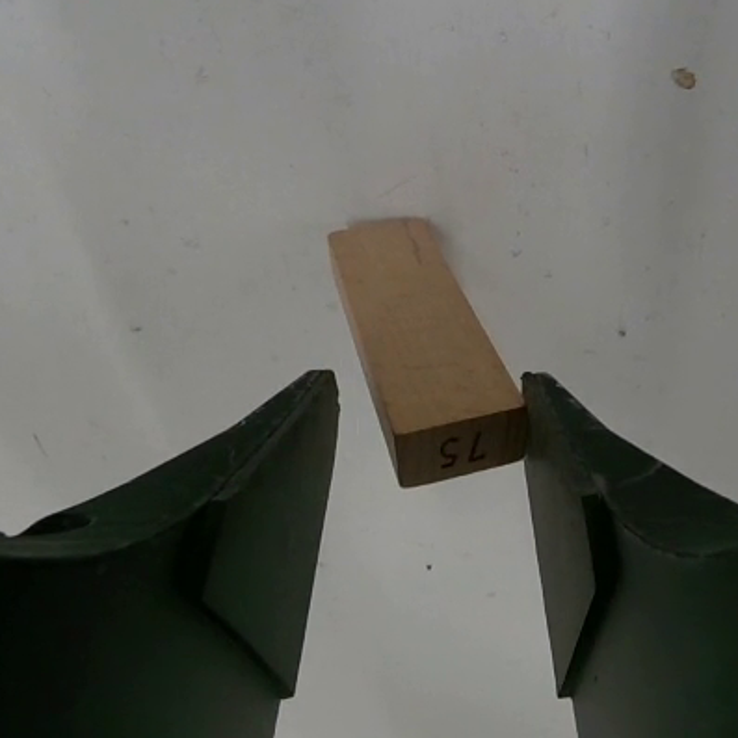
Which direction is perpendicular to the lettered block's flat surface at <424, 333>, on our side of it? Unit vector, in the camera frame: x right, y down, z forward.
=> x=-0.11, y=-0.75, z=-0.66
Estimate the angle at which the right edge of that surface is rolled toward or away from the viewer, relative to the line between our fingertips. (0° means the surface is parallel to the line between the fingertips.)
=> 2° toward
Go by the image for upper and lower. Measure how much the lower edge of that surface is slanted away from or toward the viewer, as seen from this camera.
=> 51° toward
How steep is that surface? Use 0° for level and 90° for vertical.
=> 89°
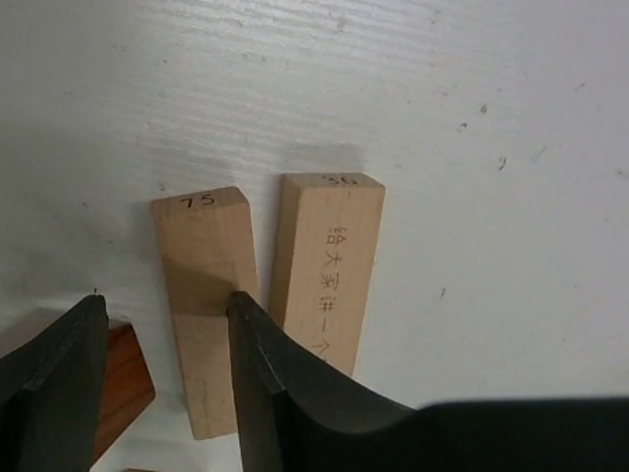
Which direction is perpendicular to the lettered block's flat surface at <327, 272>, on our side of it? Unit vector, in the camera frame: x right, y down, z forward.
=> x=0.28, y=0.37, z=-0.88
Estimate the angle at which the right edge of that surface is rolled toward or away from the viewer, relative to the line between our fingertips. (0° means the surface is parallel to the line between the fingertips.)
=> 4° away
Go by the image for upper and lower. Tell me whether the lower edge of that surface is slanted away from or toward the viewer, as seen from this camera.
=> Away
